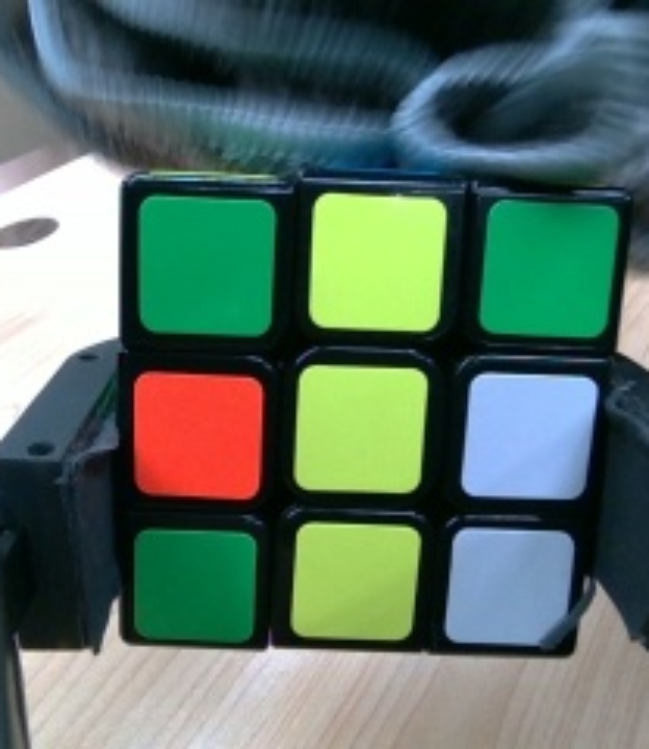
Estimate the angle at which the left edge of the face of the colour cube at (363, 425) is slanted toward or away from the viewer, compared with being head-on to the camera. 7 degrees toward the viewer
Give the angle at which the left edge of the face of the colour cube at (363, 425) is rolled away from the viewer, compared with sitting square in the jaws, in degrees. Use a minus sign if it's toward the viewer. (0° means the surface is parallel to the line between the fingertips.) 0
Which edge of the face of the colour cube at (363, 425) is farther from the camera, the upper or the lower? the lower edge
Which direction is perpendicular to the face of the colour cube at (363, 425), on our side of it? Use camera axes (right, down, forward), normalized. [0.07, 0.14, -0.99]
